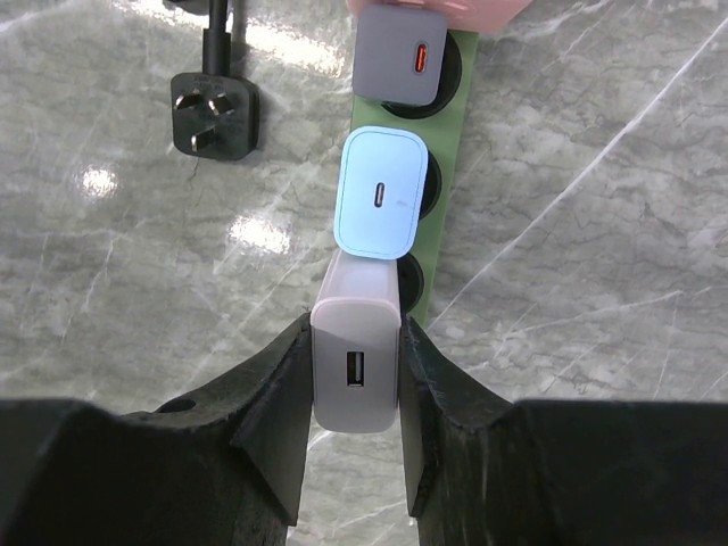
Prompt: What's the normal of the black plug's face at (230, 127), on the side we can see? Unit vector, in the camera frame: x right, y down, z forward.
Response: (0.01, 0.42, -0.91)

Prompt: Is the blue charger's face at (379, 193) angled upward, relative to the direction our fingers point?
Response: Yes

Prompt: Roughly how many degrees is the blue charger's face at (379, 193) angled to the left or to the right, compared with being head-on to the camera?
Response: 1° left

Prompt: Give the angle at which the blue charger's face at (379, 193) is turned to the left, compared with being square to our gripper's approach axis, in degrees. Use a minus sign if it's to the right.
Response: 1

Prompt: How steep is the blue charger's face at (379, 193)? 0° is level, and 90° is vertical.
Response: 1°

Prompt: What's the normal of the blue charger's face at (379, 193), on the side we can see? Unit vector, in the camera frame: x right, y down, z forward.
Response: (-0.05, 0.29, -0.95)

